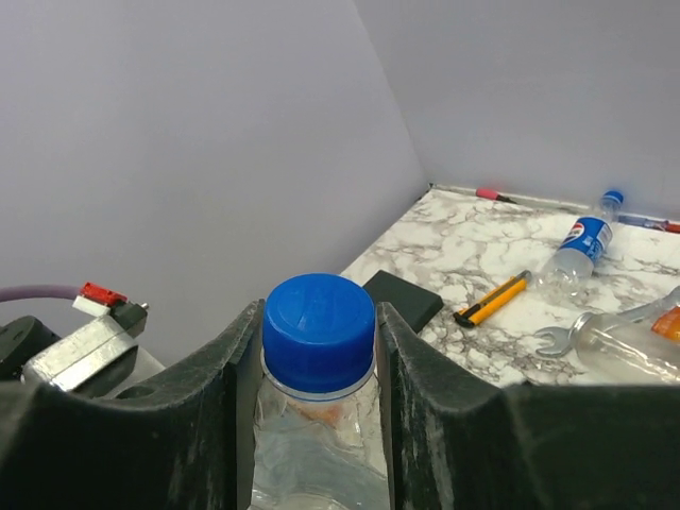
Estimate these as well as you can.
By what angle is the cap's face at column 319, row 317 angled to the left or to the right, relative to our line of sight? Left by 3 degrees.
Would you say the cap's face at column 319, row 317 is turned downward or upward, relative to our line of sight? Up.
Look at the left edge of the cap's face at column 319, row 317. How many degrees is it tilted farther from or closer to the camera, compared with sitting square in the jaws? Closer by 1 degree.
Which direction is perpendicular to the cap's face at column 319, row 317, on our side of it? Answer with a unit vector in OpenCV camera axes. (0.00, -0.79, -0.62)
